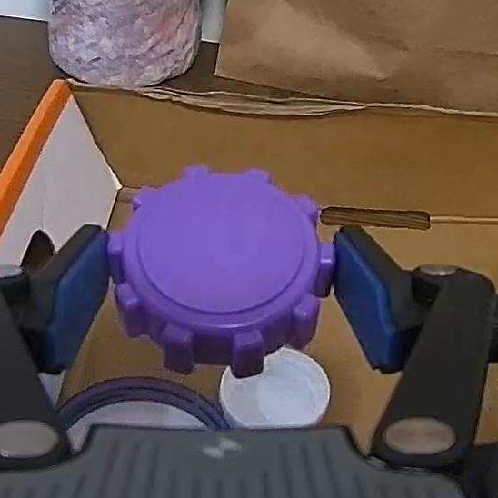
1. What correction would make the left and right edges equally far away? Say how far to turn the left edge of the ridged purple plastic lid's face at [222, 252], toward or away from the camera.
turn it toward the camera by 4 deg
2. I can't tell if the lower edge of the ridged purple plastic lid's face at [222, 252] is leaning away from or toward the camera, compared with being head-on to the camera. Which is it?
toward
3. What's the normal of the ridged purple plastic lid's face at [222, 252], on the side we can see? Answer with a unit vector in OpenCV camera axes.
[-0.02, -0.61, -0.79]
